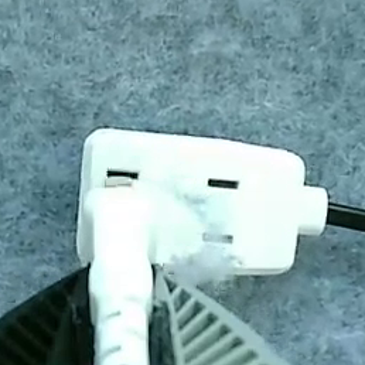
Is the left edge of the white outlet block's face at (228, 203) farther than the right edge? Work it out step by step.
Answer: Normal (right, down, forward): x=0.24, y=0.05, z=-0.97
Result: No
